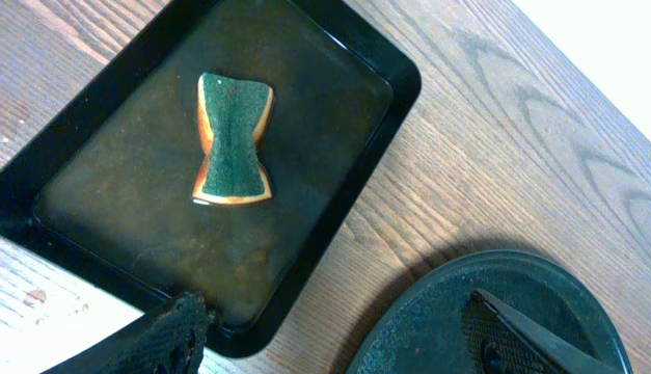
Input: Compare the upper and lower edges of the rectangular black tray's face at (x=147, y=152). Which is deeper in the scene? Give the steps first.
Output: Normal (right, down, forward): x=0.31, y=-0.13, z=-0.94
Result: The upper edge.
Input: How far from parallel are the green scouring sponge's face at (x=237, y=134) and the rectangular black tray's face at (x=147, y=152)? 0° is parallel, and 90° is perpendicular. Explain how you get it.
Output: Normal (right, down, forward): x=0.30, y=-0.11, z=-0.95
Other normal: x=0.31, y=-0.13, z=-0.94
Result: 1 degree.
